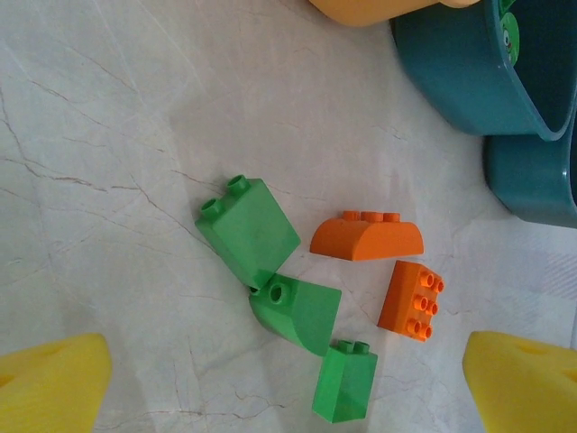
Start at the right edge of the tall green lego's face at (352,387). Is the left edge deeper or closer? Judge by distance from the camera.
closer
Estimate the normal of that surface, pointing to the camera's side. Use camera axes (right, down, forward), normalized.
(0.59, 0.04, -0.81)
